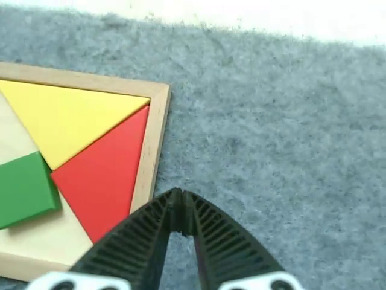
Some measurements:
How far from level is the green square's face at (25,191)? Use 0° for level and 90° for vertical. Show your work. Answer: Normal (right, down, forward): (-0.11, -0.15, -0.98)
Up: (-0.07, -0.14, -0.99)
Result: 2°
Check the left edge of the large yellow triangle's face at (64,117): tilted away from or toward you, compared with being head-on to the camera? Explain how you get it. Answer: Normal (right, down, forward): (-0.09, -0.15, -0.99)
Result: Away from me
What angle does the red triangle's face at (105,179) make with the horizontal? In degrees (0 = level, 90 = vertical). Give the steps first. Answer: Normal (right, down, forward): (-0.06, -0.13, -0.99)
Up: (-0.07, -0.14, -0.99)
Result: 1°
